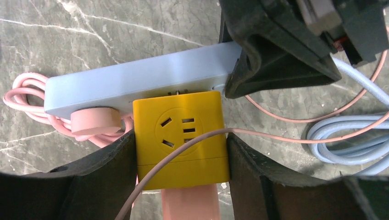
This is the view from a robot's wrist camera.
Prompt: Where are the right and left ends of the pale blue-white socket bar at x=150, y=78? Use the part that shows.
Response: x=243, y=62 and x=40, y=99

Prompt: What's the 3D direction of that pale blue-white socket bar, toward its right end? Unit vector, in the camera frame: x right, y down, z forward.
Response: x=0.98, y=-0.18, z=0.03

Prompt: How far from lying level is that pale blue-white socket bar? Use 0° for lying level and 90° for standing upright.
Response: 9 degrees

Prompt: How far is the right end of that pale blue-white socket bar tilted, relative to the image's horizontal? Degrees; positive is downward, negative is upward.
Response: -10

